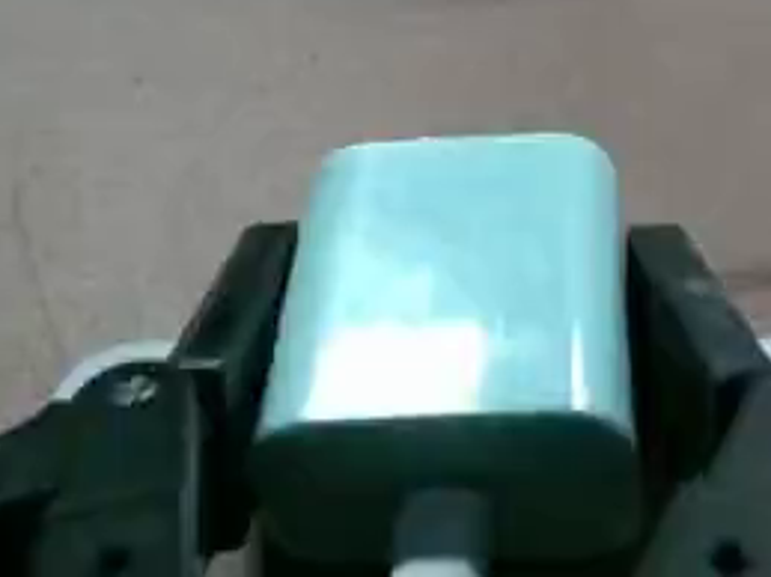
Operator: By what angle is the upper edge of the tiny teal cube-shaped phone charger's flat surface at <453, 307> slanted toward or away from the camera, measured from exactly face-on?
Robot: 36° away from the camera
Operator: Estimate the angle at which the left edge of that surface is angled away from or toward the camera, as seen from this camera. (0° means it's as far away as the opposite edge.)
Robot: 7° away from the camera
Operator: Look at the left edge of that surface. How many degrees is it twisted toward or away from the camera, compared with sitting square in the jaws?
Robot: 2° away from the camera
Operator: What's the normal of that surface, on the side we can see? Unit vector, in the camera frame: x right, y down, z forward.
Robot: x=-0.14, y=-0.60, z=-0.79
